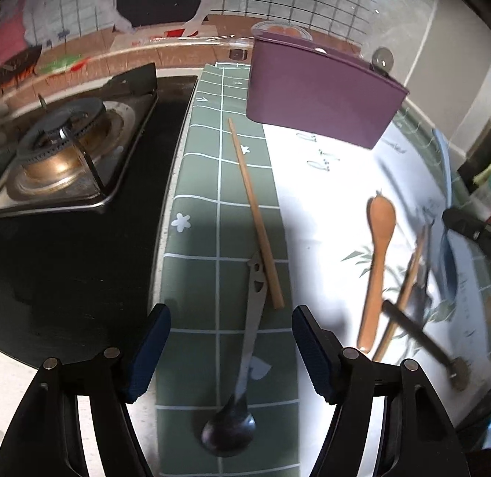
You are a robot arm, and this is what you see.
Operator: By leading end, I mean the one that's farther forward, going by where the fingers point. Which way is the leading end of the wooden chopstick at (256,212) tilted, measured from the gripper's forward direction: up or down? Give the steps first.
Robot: Ends: upper (228,118); lower (279,308)
Axis, lower to upper (right, down, forward): (-0.19, -0.87, 0.46)
Fingers: (-0.07, -0.22, 0.97)
Result: up
